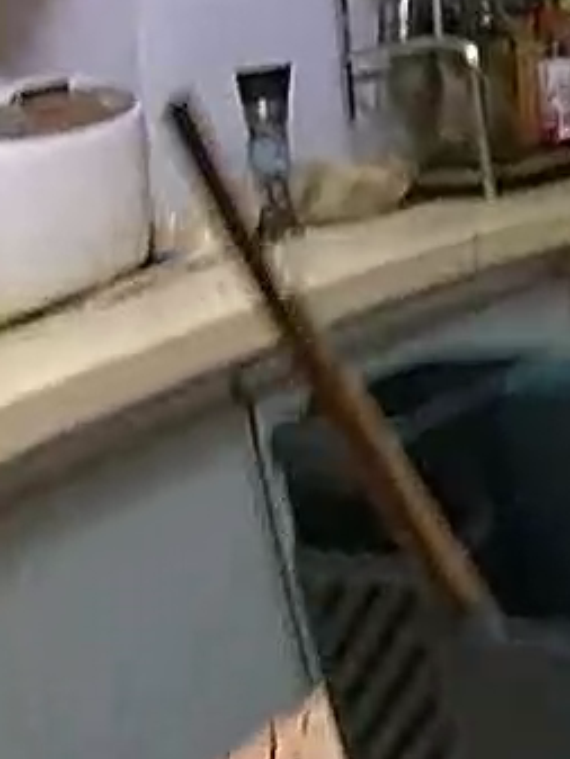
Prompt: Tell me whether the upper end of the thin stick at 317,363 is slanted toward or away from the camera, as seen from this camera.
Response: toward the camera

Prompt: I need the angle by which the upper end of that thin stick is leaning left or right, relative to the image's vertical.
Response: left by 32 degrees

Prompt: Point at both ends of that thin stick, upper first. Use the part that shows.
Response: 168,104 and 484,616

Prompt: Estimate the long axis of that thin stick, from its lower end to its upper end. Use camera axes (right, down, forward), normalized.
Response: [-0.54, -0.78, -0.32]

